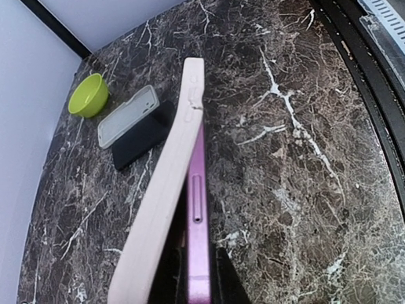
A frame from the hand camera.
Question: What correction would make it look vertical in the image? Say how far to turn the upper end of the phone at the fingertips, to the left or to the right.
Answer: 0 degrees

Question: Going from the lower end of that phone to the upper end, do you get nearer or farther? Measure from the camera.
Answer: farther

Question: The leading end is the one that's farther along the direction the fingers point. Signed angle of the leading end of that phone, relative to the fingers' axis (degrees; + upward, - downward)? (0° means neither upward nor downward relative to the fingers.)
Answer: 16

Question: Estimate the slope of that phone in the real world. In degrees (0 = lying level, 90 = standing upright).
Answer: 11 degrees

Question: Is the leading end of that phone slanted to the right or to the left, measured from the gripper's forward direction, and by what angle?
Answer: 0 degrees

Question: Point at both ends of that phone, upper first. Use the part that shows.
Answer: 197,124 and 198,303

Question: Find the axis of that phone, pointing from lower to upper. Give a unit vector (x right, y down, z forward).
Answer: (-0.02, -0.74, 0.67)

